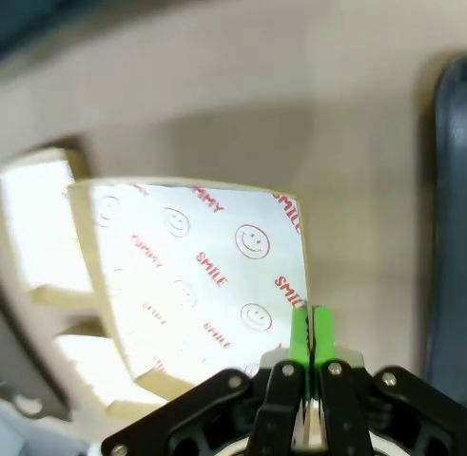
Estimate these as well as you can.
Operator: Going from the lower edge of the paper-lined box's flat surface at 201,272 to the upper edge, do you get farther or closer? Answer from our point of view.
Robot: closer
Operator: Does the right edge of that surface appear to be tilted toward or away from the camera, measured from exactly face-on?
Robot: toward
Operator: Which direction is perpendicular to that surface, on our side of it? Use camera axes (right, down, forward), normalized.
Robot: (-0.40, 0.37, -0.84)
